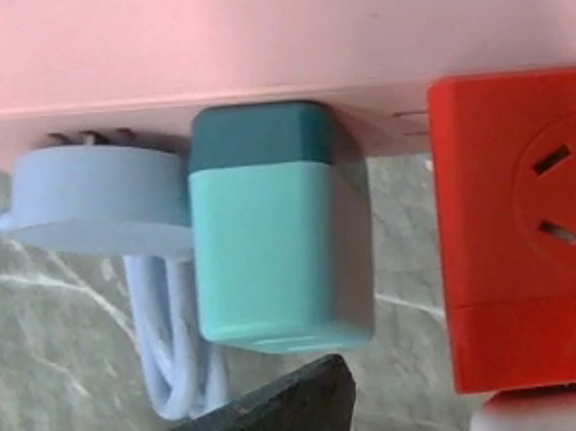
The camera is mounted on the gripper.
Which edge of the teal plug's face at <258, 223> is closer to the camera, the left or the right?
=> Right.
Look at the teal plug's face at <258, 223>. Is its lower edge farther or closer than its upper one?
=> Closer.
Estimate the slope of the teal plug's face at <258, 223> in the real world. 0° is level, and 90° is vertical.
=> 22 degrees.
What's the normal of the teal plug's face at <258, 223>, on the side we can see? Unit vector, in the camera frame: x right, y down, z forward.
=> x=-0.28, y=-0.18, z=-0.94
